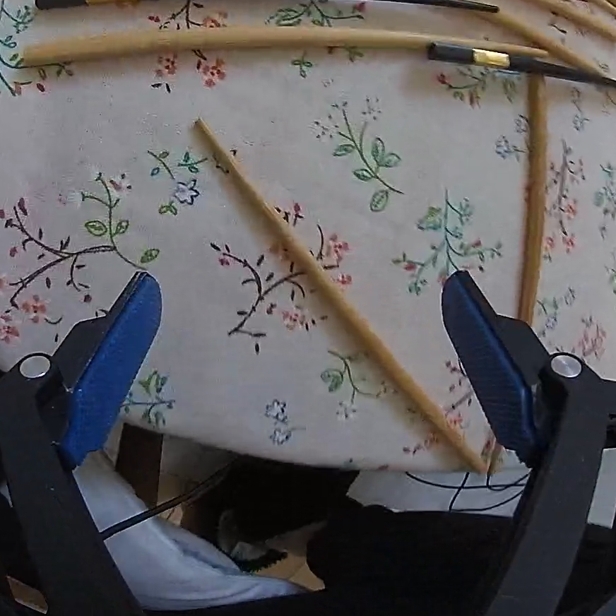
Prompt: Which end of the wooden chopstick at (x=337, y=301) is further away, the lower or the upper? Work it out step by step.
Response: Ends: lower (x=484, y=472); upper (x=197, y=120)
Axis, upper to lower (right, down, forward): (0.58, 0.71, 0.40)
Result: Lower.

